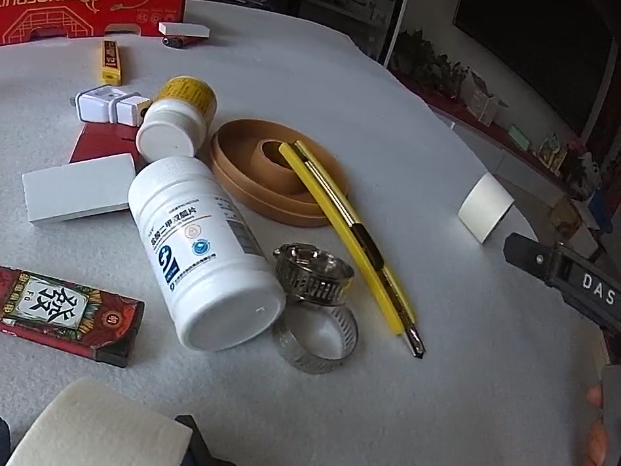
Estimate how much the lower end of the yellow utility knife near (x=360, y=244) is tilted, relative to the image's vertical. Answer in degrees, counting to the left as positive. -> -31
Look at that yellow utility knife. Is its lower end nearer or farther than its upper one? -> nearer
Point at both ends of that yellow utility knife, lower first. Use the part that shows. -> (x=419, y=359) and (x=285, y=139)
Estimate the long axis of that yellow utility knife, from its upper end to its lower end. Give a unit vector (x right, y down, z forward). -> [0.53, 0.81, -0.23]
